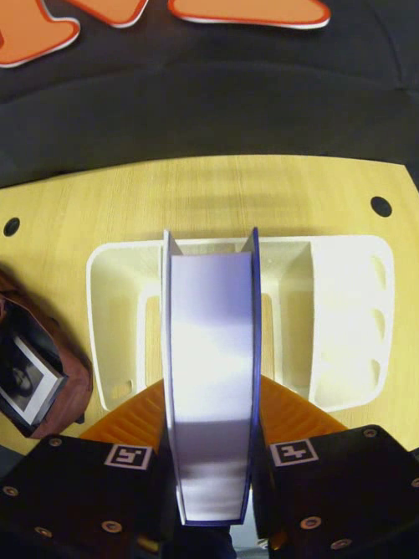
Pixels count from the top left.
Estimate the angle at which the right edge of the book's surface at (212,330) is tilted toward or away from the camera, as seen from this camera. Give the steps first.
Normal (right, down, forward): x=-0.04, y=-0.14, z=-0.99
Result: 2° toward

